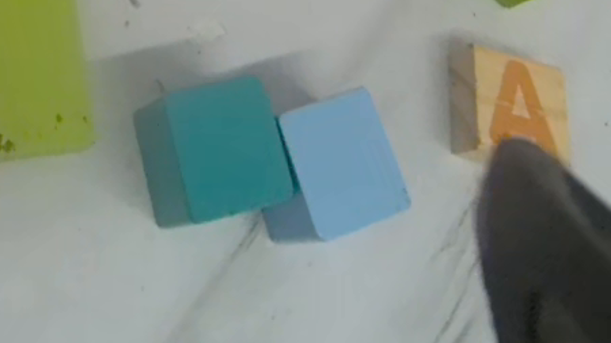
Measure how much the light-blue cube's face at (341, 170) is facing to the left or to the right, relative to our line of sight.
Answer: 27° right
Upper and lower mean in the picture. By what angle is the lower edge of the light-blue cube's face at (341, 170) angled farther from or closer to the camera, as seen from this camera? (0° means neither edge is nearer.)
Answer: 8° closer
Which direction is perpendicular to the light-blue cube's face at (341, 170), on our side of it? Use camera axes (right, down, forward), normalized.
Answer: (0.42, -0.12, -0.90)
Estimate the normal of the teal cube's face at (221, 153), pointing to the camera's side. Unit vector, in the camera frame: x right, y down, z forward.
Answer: (0.40, -0.12, -0.91)
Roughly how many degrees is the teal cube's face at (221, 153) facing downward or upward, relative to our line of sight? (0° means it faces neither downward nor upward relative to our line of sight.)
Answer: 8° up
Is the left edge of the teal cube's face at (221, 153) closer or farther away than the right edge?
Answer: Closer
